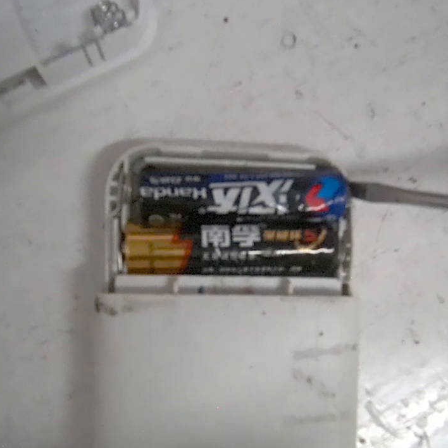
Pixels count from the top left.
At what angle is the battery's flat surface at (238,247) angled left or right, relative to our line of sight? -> 7 degrees right
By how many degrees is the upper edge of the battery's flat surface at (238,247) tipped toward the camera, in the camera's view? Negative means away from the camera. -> -4
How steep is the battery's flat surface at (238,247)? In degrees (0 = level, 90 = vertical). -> 1 degree
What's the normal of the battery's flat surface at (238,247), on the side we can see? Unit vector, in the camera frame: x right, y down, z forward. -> (0.08, -0.12, -0.99)
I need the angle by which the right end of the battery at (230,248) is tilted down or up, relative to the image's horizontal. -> 3 degrees up
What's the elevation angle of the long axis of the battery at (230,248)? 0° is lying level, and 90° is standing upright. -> 0 degrees
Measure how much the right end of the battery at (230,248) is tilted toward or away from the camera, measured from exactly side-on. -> 6 degrees away
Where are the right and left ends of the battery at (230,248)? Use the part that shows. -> (338,242) and (122,255)
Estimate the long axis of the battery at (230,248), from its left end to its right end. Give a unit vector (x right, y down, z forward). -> (1.00, -0.05, 0.08)
